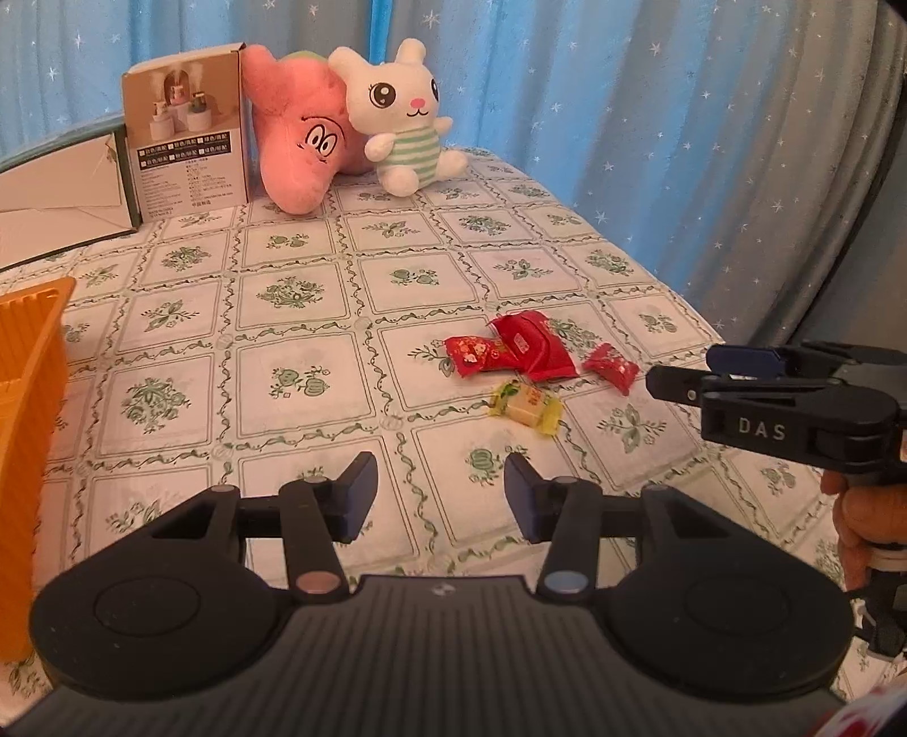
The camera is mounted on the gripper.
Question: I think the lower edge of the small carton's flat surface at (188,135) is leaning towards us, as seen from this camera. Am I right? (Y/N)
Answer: N

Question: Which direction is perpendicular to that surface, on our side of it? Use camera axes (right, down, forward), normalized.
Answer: x=0.35, y=0.68, z=-0.64

